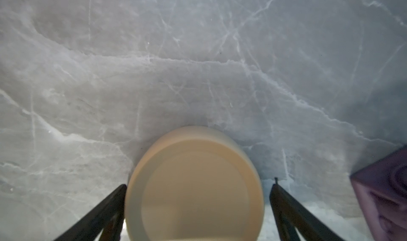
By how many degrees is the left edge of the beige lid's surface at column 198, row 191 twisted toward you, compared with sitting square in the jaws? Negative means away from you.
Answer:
3
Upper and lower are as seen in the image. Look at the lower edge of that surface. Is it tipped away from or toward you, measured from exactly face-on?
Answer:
Away from me.
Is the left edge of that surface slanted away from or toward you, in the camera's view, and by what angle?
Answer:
4 degrees toward me.
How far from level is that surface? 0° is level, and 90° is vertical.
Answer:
2 degrees.
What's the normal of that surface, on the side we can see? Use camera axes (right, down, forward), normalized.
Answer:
(0.08, 0.13, -0.99)
